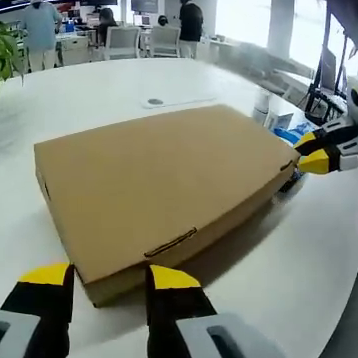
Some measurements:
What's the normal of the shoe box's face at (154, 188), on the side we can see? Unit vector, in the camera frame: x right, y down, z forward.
[0.19, -0.72, -0.66]

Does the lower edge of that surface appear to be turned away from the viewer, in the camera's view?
No.

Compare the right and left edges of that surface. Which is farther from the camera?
Right.

